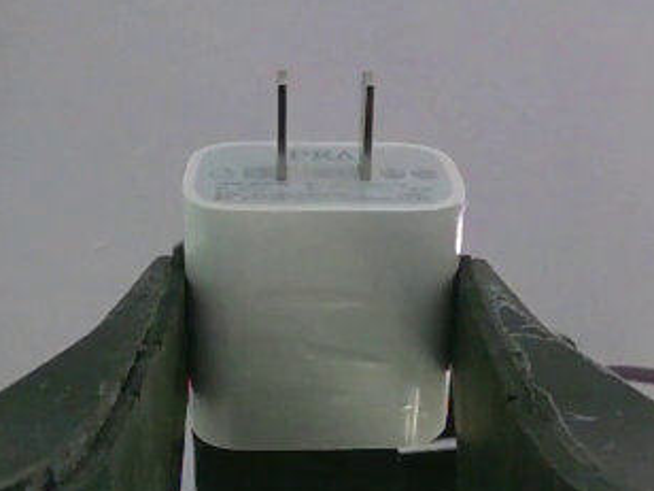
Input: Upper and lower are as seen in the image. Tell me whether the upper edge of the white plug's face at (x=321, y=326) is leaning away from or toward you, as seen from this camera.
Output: Toward
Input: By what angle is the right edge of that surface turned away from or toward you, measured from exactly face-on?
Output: 4 degrees away
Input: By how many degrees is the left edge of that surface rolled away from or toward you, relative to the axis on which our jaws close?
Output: 5 degrees toward
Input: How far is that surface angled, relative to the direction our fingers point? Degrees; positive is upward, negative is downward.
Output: 29
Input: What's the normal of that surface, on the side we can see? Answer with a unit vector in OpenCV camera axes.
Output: [0.07, 0.44, -0.90]
